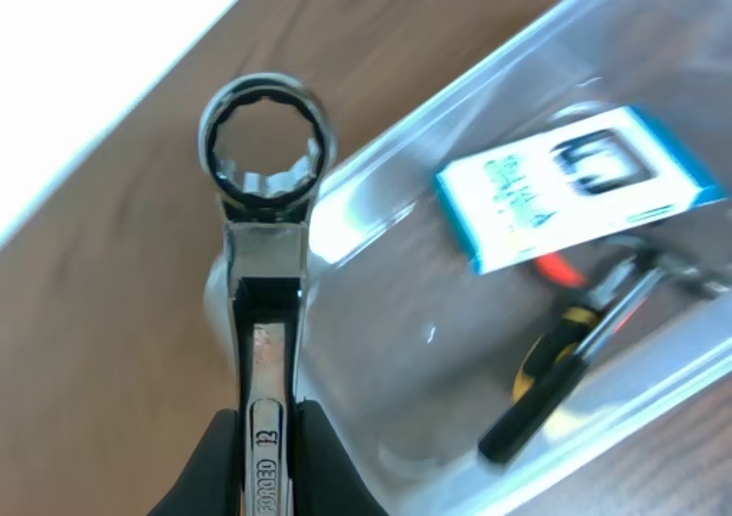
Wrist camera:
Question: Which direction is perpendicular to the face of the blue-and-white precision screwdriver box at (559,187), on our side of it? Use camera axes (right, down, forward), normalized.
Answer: (-0.21, -0.47, -0.86)

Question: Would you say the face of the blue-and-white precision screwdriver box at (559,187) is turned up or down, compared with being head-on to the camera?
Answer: up

